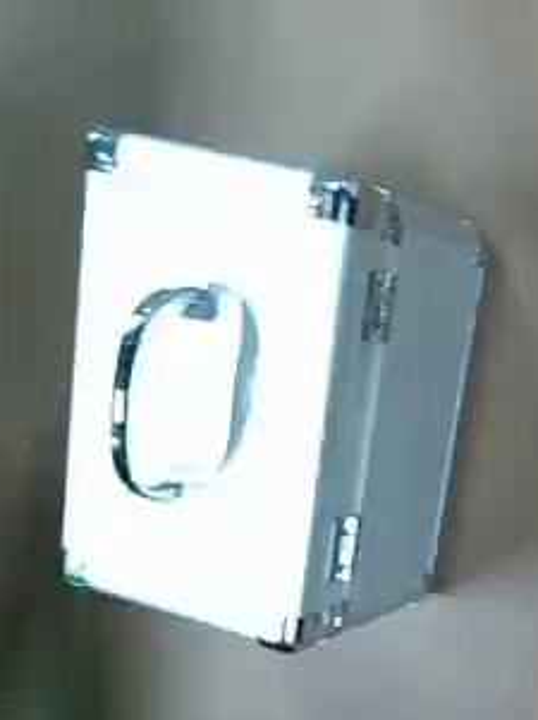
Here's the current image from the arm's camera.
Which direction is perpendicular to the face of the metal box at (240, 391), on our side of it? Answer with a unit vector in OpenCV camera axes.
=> [-0.59, 0.00, -0.81]
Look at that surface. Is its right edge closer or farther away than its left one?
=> Closer.
